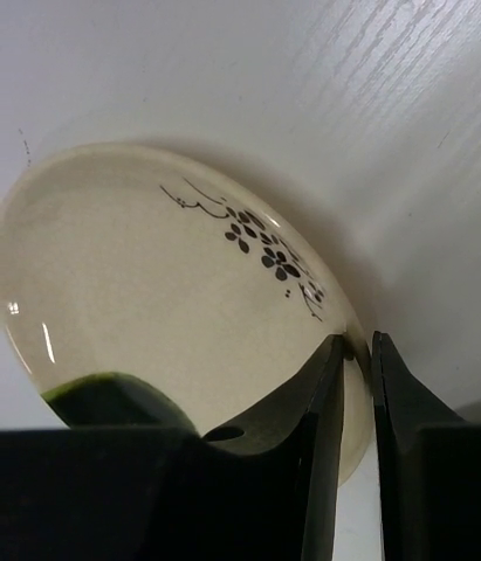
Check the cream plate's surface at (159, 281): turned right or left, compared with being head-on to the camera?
left
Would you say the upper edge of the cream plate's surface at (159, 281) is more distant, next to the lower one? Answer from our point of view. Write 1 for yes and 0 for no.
0
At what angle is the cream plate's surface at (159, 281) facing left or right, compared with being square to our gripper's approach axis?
15° left
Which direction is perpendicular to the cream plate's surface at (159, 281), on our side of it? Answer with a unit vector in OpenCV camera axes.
x=-0.47, y=0.46, z=-0.76
